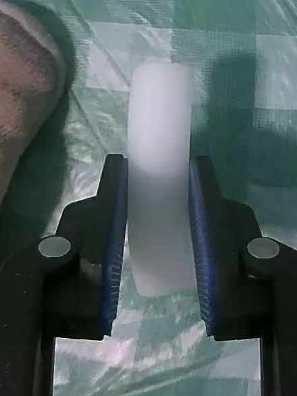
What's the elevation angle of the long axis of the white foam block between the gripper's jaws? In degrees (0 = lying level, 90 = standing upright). 7 degrees
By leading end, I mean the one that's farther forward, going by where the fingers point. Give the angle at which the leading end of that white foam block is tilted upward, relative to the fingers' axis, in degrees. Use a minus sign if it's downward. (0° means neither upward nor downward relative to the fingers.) 68
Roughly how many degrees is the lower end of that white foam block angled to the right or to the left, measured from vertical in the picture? to the right by 2 degrees
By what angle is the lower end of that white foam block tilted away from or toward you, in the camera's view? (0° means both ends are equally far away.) away from me by 11 degrees
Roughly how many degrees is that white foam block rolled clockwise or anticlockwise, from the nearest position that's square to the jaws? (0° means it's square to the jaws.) anticlockwise by 2 degrees
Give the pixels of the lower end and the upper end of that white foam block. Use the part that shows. <163, 312> and <155, 61>
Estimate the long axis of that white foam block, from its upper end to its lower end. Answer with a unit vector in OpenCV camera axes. (0.03, 0.98, 0.20)
